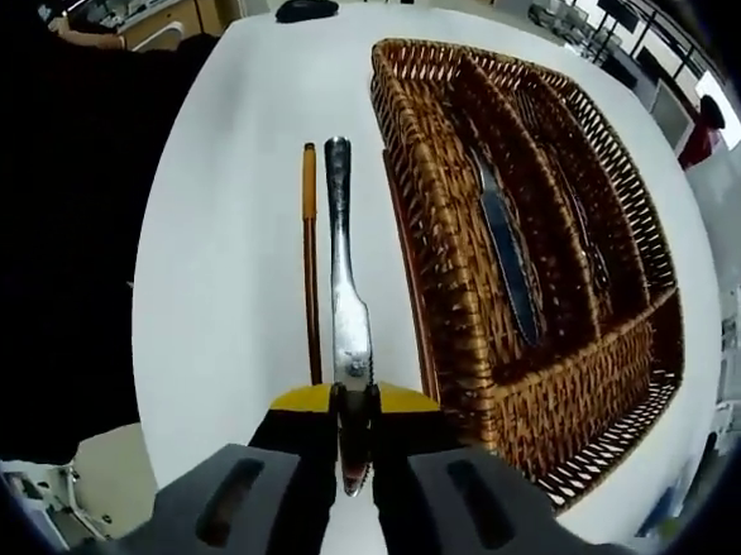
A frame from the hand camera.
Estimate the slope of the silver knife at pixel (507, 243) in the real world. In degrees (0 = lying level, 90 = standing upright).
1°
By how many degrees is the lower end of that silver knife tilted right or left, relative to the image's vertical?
Right by 16°
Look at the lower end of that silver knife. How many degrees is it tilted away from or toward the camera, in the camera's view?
Toward by 16°
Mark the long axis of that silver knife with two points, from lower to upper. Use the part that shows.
(527, 347) and (470, 144)
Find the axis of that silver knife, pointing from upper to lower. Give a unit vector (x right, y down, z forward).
[0.13, 0.96, -0.23]
